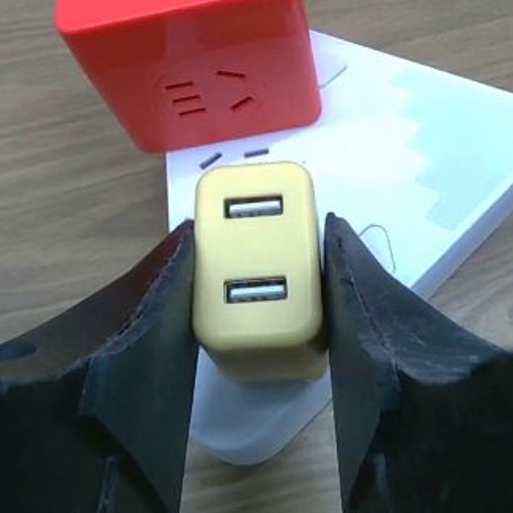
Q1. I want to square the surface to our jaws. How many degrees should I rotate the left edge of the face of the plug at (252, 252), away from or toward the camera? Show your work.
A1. Normal (right, down, forward): x=-0.09, y=-0.30, z=-0.95
Line between the fingertips: x=1.00, y=-0.01, z=-0.06
Result: Turn it 2 deg toward the camera

